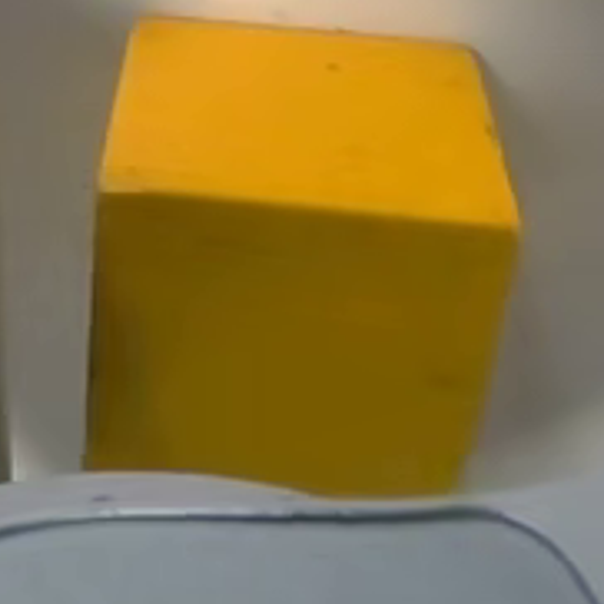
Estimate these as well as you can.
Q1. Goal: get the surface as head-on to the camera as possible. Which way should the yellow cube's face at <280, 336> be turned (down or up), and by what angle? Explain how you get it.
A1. Normal (right, down, forward): [0.06, 0.54, -0.84]
Result: Turn it up by 34 degrees.

